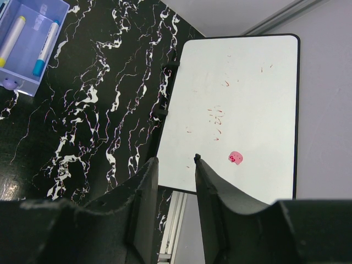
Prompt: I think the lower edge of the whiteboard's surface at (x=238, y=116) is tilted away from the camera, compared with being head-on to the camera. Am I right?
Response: nope

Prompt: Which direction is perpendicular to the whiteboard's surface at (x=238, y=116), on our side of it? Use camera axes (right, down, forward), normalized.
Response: (-0.30, -0.37, -0.88)

